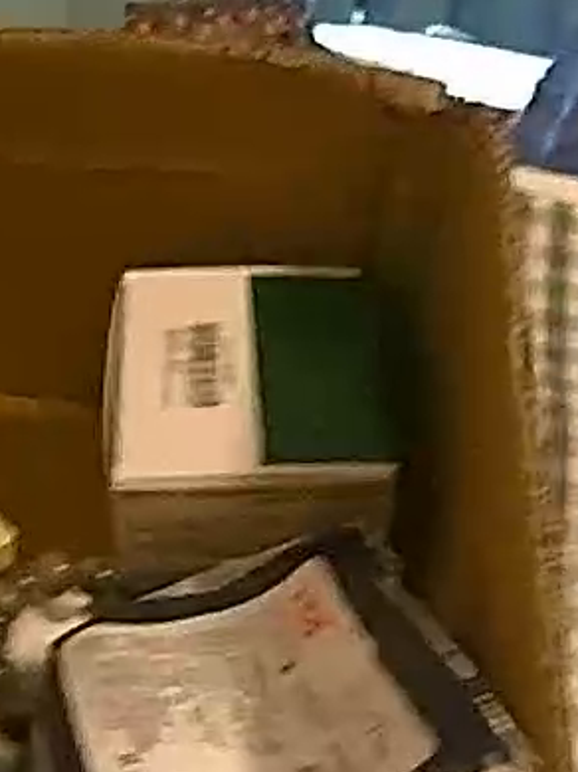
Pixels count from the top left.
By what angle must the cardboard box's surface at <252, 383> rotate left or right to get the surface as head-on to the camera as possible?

turn it 2 deg left

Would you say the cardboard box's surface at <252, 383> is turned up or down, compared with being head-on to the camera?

up

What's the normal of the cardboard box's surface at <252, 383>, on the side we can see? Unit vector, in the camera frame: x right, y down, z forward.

(0.05, -0.73, -0.69)

